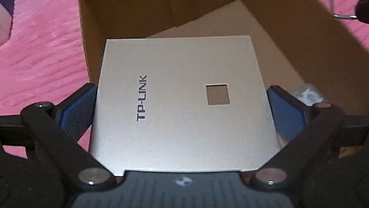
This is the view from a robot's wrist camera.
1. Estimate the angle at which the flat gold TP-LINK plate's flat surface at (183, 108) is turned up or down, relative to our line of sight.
32 deg up
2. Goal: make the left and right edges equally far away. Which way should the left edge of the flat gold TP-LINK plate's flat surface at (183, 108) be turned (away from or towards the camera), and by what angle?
turn it 2 deg towards the camera
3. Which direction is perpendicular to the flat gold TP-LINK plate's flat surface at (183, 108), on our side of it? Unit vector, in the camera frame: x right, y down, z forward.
[-0.02, -0.54, -0.84]
